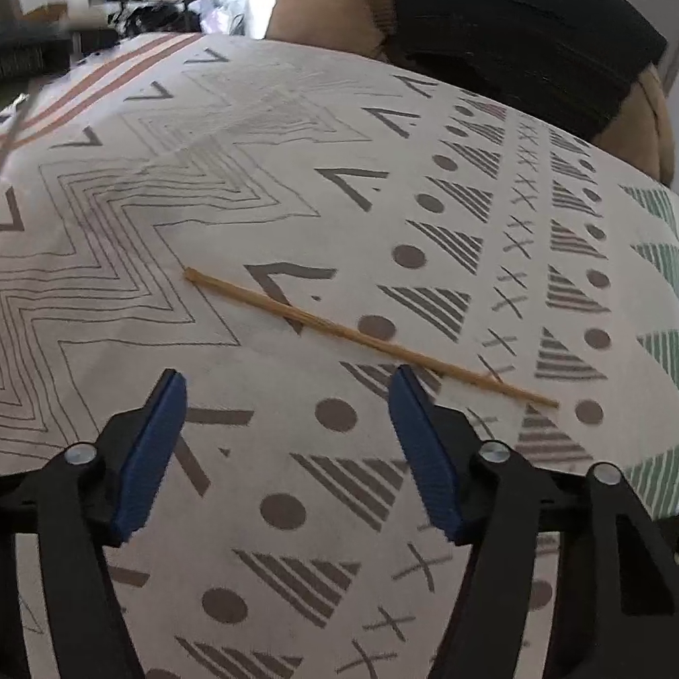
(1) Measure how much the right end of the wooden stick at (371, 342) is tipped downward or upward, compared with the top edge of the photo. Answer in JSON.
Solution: {"direction": "down", "degrees": 20}
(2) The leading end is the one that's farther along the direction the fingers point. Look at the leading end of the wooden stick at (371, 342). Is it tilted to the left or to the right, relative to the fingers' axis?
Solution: Left
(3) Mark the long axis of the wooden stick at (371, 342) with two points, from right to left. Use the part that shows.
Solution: (558, 406) and (183, 270)
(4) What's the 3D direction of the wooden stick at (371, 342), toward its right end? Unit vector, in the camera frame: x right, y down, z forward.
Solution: [0.94, 0.35, -0.05]
